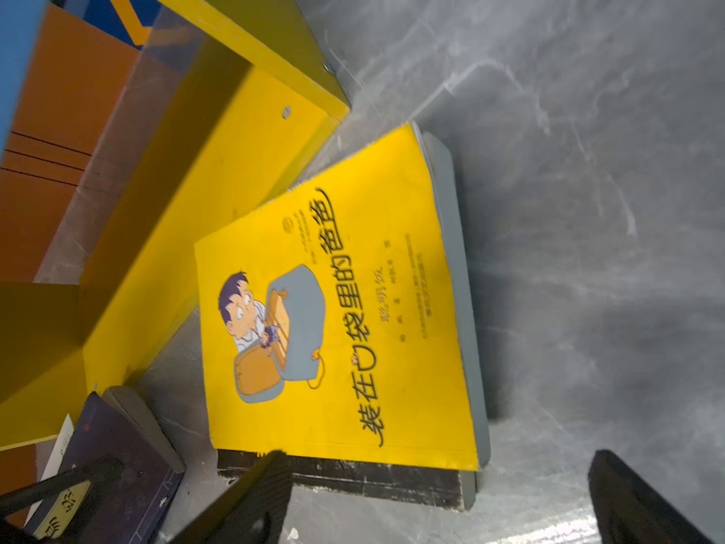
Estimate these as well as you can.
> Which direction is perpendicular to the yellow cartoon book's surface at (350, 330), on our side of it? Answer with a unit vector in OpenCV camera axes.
(-0.68, -0.02, -0.73)
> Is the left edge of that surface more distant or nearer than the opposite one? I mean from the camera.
more distant
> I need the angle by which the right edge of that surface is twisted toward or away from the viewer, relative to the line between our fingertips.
toward by 31°
